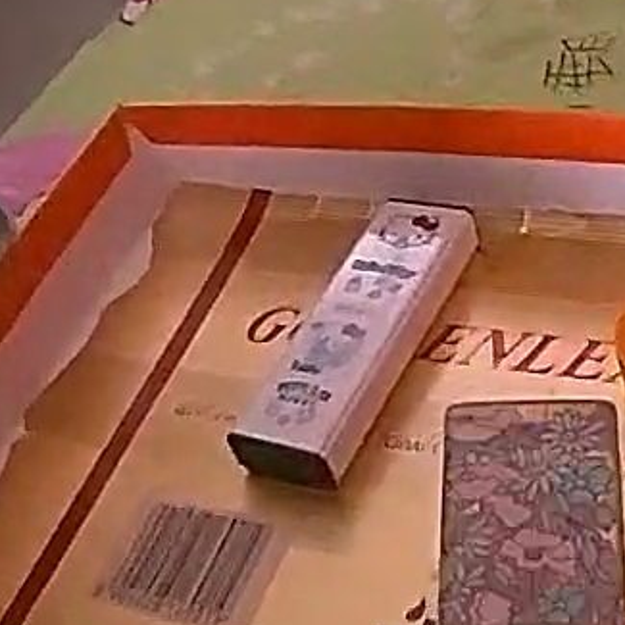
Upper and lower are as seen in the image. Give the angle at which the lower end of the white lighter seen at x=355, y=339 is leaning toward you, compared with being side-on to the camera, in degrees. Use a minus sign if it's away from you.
34
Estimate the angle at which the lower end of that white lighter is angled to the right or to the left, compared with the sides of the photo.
left by 30°
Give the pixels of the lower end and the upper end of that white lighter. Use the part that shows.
x=272, y=488 and x=440, y=192
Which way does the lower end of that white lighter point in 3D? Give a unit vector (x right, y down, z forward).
(-0.44, 0.71, -0.55)
